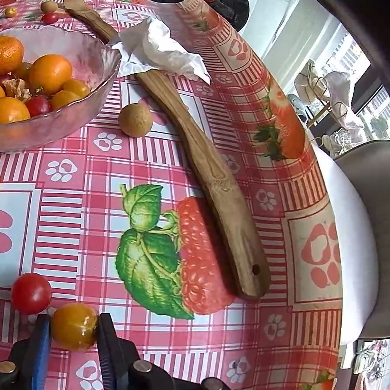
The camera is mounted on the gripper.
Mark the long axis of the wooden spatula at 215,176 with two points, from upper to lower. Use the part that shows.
144,68 and 258,298

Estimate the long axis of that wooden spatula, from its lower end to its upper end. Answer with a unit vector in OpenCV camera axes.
[-0.38, -0.88, 0.30]

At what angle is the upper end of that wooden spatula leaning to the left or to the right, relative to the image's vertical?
26° left

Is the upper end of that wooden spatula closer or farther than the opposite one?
Farther

